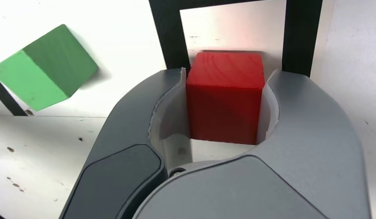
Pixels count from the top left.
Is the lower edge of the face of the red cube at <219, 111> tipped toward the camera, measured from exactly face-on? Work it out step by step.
Normal (right, down, forward): (-0.22, 0.53, -0.82)
Result: no

